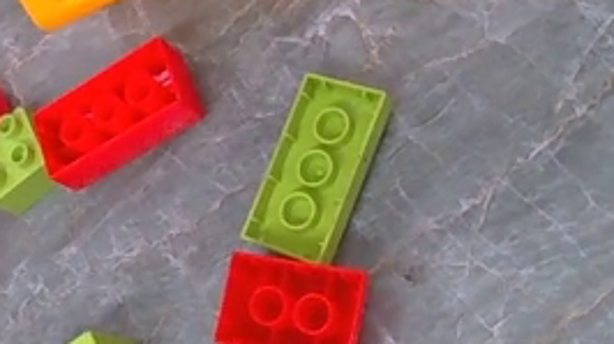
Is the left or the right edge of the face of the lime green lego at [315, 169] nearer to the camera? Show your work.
Normal (right, down, forward): [-0.38, -0.31, -0.87]
Result: Right

